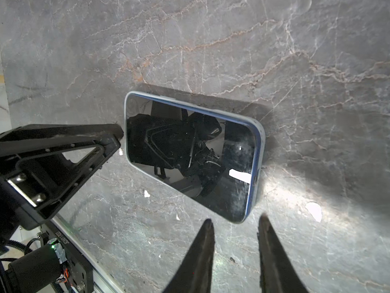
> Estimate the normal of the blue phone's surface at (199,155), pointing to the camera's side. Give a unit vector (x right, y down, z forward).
x=-0.67, y=0.22, z=-0.71
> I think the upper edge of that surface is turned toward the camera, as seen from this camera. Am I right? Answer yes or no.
Yes.
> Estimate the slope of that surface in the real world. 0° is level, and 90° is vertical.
1 degree.
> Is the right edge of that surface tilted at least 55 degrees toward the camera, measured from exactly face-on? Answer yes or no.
No.
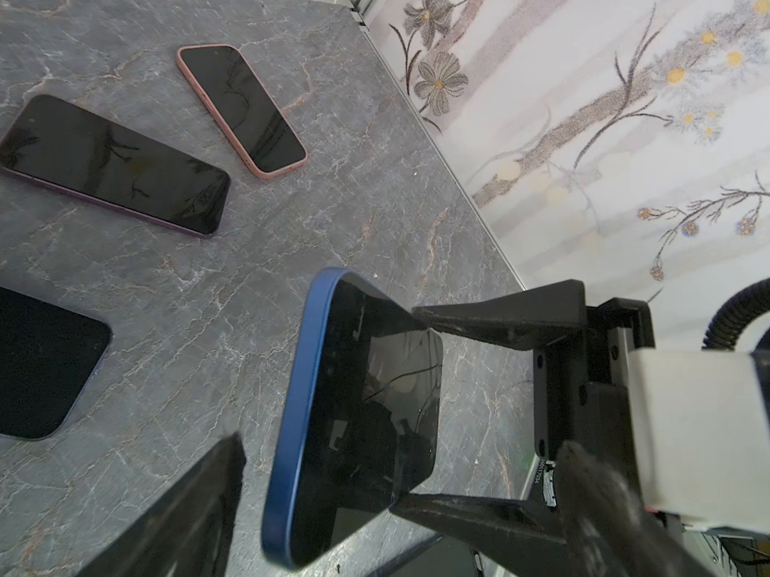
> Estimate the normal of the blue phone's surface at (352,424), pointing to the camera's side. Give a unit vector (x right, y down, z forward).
x=0.91, y=0.06, z=-0.41
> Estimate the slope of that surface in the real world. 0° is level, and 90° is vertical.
35 degrees.
